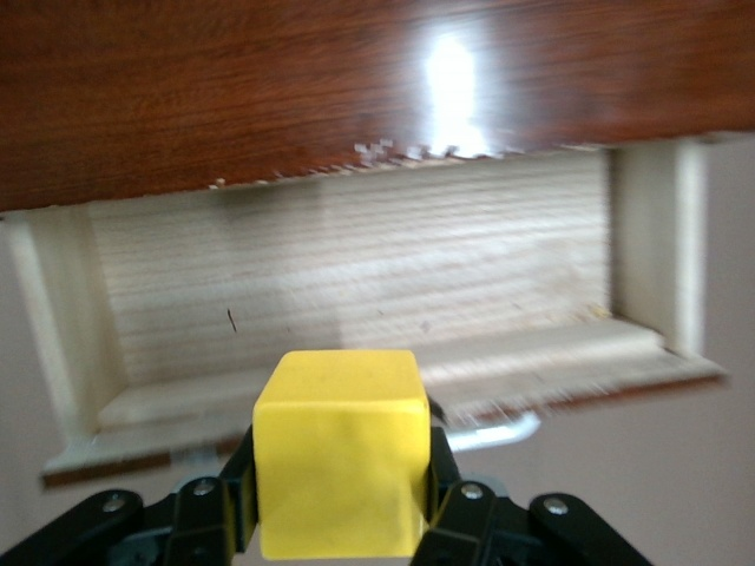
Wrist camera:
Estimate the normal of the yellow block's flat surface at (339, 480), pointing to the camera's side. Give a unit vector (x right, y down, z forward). x=0.00, y=0.11, z=-0.99
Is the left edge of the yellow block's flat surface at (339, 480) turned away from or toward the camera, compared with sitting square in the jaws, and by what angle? 0 degrees
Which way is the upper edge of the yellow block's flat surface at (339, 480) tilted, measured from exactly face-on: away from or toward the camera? Toward
